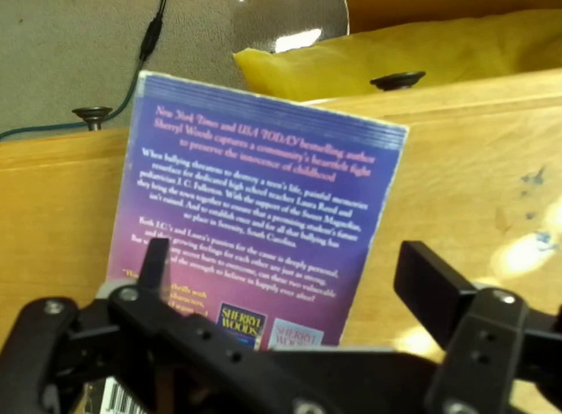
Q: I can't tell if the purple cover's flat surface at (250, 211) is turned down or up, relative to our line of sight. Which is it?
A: Down.
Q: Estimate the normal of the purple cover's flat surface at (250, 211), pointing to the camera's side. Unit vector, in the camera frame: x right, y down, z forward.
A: [-0.07, 0.17, -0.98]
